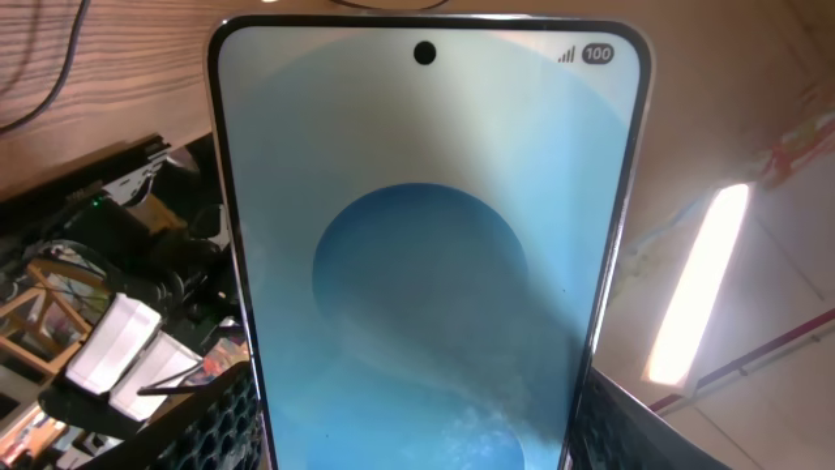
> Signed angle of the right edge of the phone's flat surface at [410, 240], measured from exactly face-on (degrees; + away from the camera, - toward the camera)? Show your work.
Normal (right, down, forward): [-0.02, 0.36, -0.93]
Result: -2
